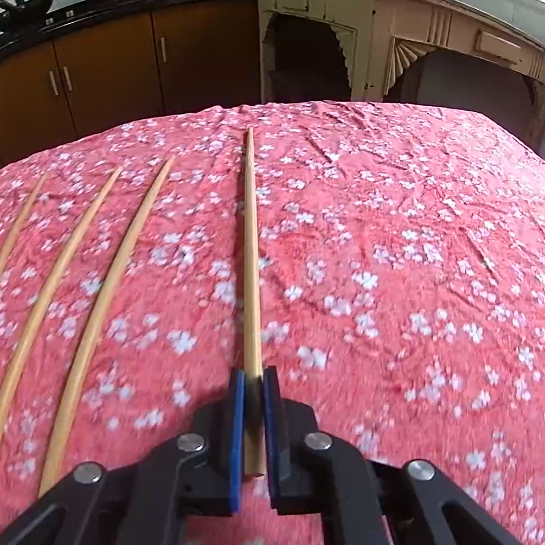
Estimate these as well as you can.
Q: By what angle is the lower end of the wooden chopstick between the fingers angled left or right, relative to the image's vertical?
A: right by 1°
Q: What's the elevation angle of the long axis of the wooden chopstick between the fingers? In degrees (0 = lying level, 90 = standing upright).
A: 0°
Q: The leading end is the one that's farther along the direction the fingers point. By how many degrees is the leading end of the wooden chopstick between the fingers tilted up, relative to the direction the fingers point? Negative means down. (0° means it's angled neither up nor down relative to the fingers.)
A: 37
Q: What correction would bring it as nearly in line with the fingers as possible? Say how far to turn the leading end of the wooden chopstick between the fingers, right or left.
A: turn it right by 1°
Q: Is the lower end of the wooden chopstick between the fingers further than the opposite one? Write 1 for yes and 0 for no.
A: 0
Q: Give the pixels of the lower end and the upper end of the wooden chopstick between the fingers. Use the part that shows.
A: (x=255, y=476) and (x=248, y=128)
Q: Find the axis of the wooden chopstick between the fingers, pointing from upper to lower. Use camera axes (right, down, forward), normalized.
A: (0.05, 0.74, -0.67)
